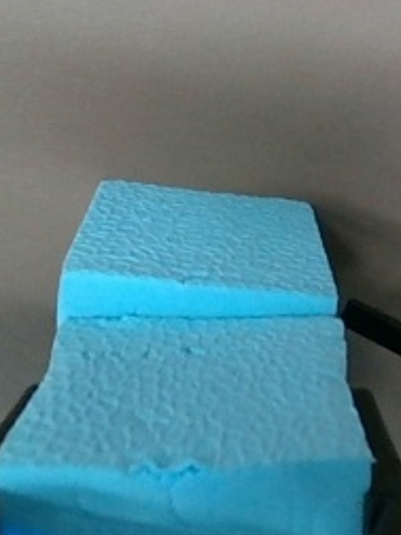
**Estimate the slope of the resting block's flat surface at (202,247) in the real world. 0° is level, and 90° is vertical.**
89 degrees

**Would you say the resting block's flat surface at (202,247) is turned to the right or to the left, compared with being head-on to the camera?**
right

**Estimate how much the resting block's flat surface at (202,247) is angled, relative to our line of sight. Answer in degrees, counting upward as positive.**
67

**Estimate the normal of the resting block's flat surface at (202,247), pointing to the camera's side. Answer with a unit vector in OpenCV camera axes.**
[0.11, -0.91, -0.40]

